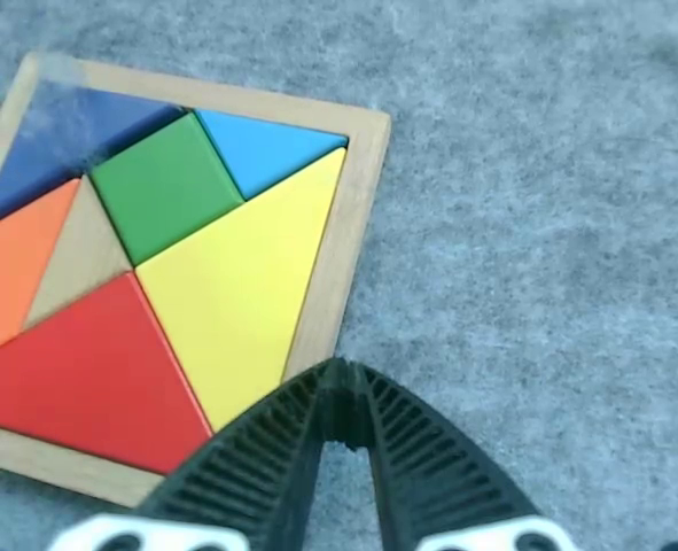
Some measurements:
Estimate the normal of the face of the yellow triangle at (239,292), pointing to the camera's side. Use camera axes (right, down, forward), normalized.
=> (-0.10, -0.22, -0.97)
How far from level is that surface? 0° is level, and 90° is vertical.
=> 2 deg
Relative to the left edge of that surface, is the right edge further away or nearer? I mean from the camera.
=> nearer
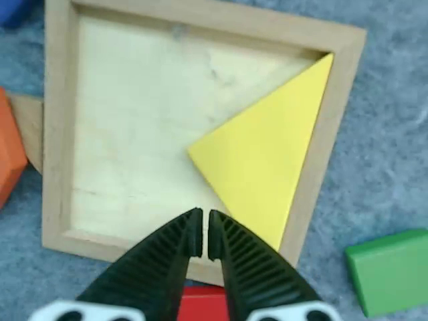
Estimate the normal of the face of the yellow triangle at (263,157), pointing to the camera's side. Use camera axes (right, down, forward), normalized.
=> (-0.10, 0.26, -0.96)
